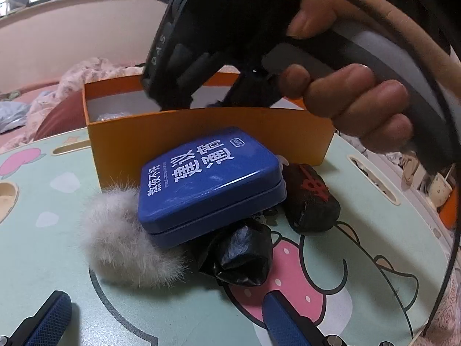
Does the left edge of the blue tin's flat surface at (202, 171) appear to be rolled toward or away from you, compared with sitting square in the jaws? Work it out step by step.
Normal (right, down, forward): x=-0.19, y=-0.82, z=-0.54
Line between the fingertips: x=0.96, y=0.04, z=0.28
Result: away

